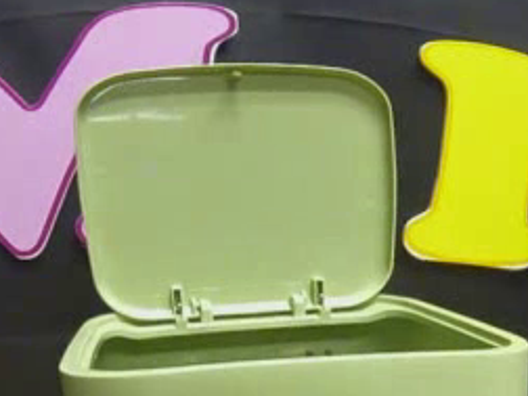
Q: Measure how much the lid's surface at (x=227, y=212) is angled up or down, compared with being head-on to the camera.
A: 2 degrees down.
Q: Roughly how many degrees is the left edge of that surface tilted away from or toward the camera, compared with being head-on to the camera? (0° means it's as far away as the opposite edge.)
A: 7 degrees toward.
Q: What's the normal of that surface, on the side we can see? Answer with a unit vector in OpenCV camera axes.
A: [0.17, 0.00, -0.99]
